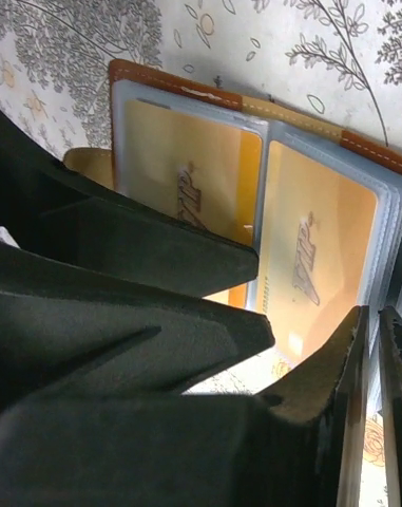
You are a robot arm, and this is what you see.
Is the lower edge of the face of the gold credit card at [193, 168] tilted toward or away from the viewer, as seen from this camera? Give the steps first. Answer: Normal (right, down, forward): (-0.60, 0.40, -0.69)
Result: Away
